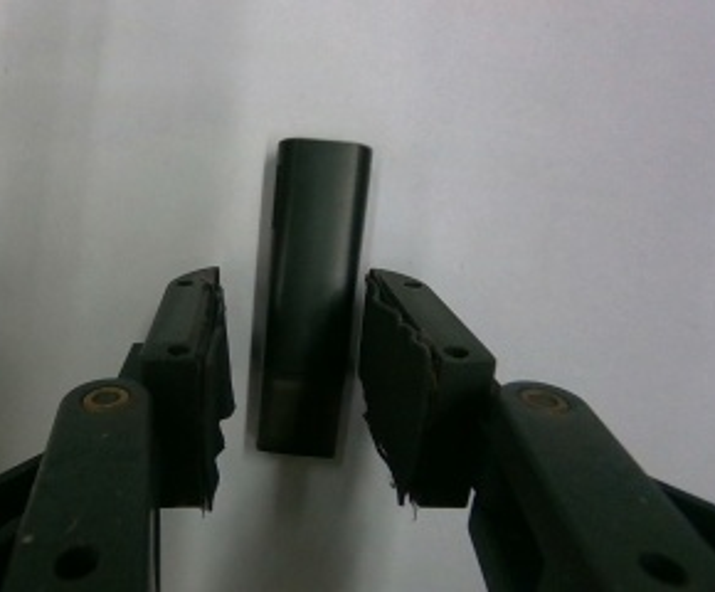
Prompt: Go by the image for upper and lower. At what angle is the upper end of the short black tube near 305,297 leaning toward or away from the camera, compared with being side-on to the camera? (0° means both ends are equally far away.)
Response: toward by 1 degree

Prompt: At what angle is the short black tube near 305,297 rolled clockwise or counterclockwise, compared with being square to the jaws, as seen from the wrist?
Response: clockwise by 6 degrees

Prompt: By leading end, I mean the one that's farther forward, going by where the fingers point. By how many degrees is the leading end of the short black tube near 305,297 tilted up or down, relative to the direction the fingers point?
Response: up by 74 degrees

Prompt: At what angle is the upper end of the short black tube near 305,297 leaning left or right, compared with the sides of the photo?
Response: right by 6 degrees

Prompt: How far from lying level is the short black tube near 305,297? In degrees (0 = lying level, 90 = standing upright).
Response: 1 degree

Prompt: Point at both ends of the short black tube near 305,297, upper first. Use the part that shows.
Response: 323,140 and 288,453

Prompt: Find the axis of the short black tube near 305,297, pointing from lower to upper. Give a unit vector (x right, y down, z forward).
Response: (0.11, -0.99, 0.00)

